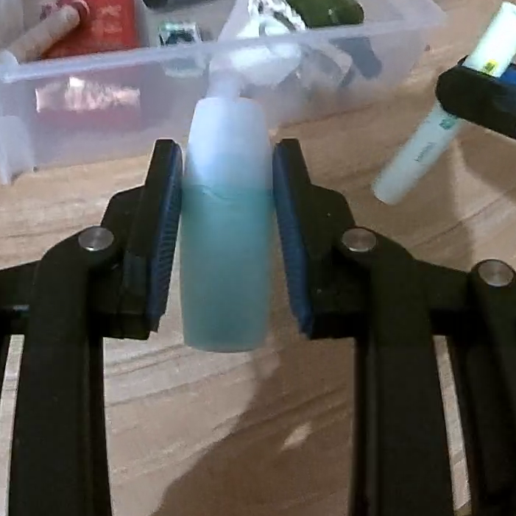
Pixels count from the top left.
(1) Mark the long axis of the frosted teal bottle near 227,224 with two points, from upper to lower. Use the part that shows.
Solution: 231,95 and 223,351
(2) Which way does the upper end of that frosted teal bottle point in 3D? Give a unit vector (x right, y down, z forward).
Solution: [0.01, -1.00, 0.06]
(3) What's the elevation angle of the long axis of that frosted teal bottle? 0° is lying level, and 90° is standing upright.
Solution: 19 deg
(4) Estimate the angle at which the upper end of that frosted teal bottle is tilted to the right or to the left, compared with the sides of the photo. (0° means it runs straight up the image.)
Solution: 2 deg to the right
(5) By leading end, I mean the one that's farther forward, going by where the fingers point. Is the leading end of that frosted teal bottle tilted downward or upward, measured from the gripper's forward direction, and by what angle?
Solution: 44 deg upward
